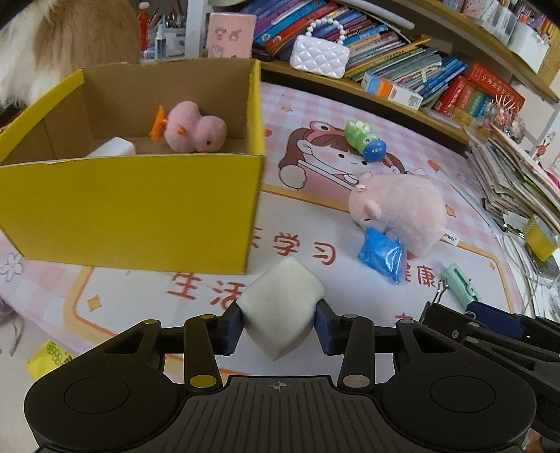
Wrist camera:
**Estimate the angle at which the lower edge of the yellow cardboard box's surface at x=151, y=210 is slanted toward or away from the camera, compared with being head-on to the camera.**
49 deg away from the camera

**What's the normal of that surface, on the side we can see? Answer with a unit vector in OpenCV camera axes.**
[0.09, 0.77, -0.63]

